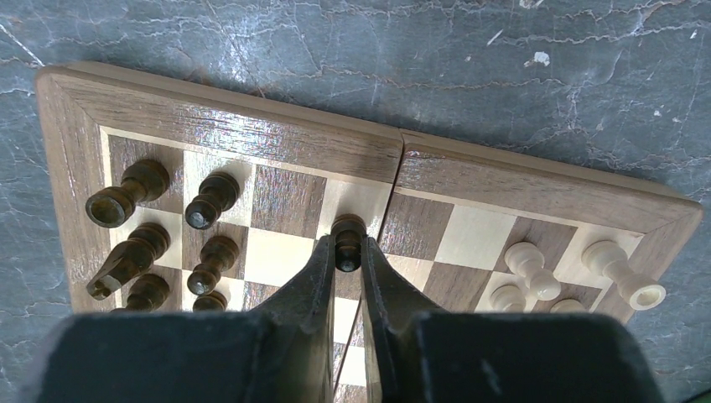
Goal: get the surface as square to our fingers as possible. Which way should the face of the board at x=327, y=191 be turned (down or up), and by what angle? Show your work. Normal (right, down, forward): (0.01, 0.44, -0.90)
Fingers: (-0.01, -0.77, 0.64)
Result: turn it 25 degrees down
